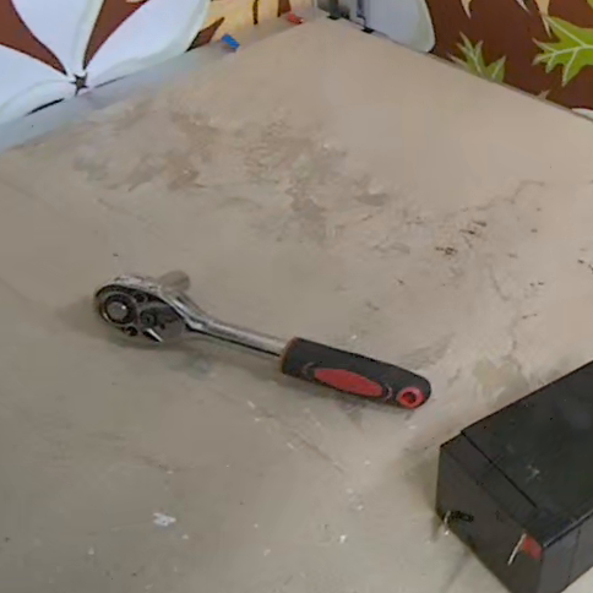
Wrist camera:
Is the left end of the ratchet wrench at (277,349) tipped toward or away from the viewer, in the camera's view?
away
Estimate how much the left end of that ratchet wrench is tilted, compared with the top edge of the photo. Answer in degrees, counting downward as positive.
-18
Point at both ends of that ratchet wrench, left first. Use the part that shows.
(97,290) and (428,397)
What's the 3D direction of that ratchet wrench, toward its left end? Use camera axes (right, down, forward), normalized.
[-0.84, -0.33, 0.43]
